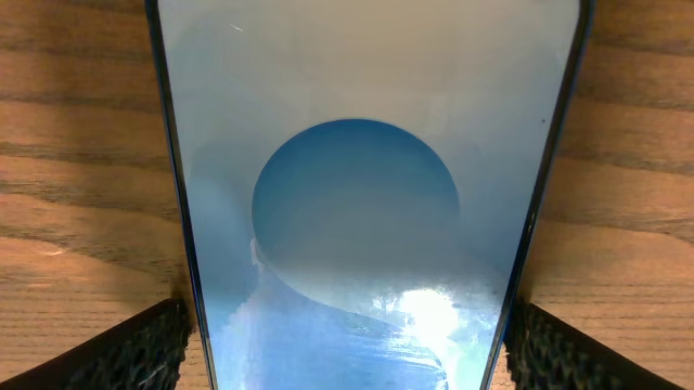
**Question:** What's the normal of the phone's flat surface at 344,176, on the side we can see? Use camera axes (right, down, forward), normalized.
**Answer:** [-0.02, 0.40, -0.92]

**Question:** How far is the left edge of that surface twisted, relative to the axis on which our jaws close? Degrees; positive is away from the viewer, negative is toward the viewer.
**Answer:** 0

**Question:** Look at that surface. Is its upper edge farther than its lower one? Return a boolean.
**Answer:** false

